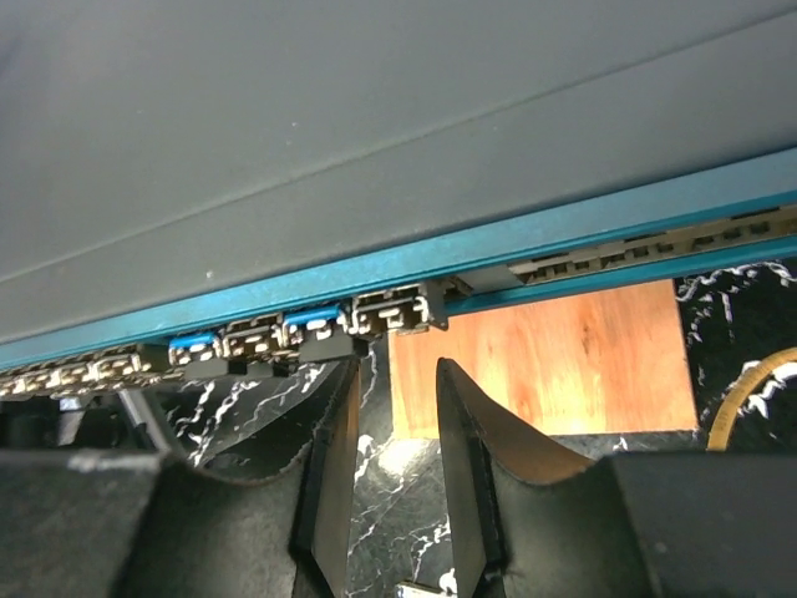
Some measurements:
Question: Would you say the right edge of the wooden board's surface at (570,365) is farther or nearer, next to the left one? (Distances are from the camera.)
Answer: Nearer.

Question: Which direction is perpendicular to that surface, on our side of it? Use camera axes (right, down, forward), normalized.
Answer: (-0.51, -0.15, -0.84)

